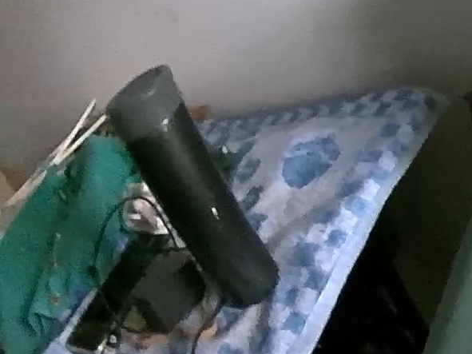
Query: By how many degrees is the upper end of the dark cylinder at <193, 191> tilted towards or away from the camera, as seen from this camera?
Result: towards by 25 degrees
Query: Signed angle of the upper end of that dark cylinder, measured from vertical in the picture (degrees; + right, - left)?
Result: -26
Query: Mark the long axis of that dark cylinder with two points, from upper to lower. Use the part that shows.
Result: <143, 72> and <255, 304>
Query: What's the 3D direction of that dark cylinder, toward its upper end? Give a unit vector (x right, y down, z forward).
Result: [-0.41, -0.81, -0.42]
